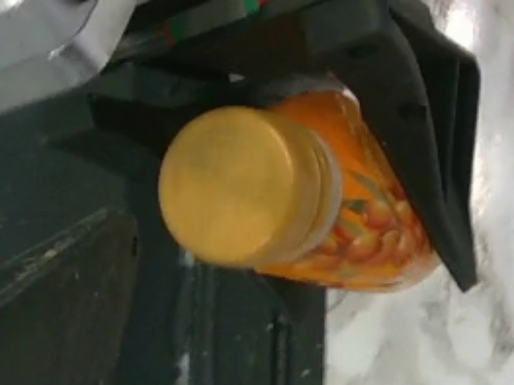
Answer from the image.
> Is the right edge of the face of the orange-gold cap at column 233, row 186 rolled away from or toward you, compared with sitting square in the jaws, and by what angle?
20 degrees toward me
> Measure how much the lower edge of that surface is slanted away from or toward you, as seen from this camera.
5 degrees toward me
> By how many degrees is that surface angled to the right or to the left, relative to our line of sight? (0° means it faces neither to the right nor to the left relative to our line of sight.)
31 degrees to the left
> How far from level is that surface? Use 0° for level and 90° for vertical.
4 degrees
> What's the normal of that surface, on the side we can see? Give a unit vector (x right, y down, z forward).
(-0.49, -0.07, -0.87)
